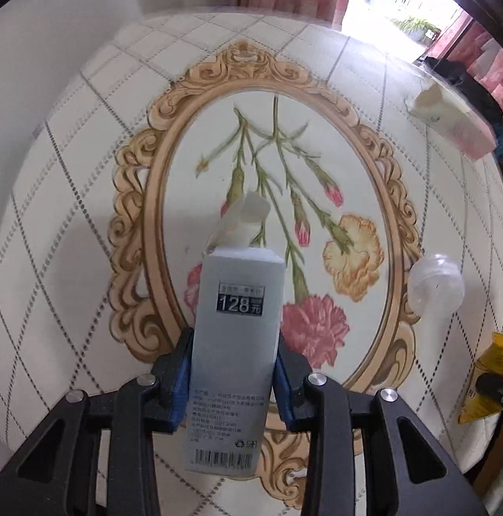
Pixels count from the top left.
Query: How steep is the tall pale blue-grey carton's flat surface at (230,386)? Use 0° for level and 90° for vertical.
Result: 3°
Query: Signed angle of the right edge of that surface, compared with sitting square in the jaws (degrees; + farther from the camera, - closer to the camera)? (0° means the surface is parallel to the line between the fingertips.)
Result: -3
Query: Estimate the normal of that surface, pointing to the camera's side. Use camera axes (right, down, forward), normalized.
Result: [0.04, -0.24, -0.97]
